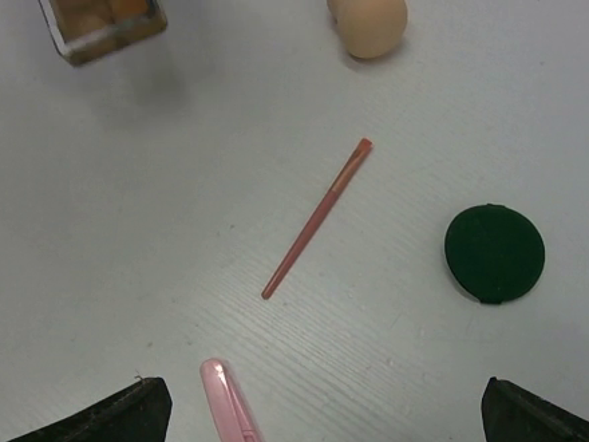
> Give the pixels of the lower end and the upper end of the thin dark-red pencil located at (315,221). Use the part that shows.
(263,298) and (369,140)
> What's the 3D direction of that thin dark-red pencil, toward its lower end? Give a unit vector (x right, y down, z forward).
(-0.54, 0.79, -0.30)
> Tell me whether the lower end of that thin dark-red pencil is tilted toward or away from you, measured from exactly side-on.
toward me
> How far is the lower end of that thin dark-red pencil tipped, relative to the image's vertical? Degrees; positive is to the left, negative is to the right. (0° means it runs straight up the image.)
34
